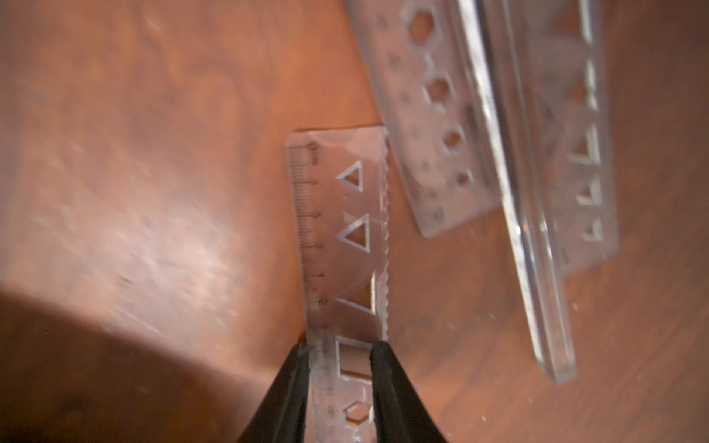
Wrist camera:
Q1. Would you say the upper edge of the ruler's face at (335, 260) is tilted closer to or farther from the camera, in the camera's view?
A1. closer to the camera

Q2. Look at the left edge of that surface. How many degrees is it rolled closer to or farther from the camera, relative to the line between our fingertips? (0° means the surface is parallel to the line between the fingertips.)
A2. 8 degrees closer to the camera

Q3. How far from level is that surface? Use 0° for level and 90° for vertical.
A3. 2 degrees

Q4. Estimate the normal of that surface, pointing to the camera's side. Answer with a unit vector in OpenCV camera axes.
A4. x=0.17, y=0.26, z=-0.95

